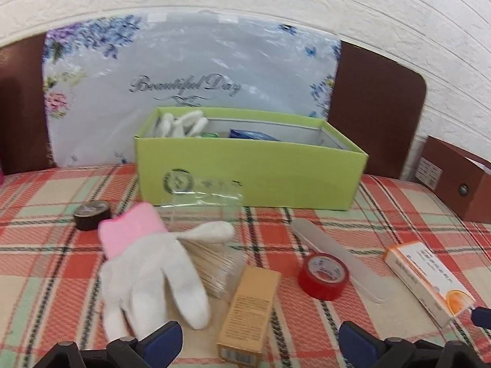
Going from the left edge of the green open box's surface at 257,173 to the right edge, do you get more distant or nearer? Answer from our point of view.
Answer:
more distant
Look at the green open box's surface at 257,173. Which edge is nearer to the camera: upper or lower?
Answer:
the upper edge
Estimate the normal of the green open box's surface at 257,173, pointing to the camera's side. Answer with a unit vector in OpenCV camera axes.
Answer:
(0.13, 0.50, -0.86)
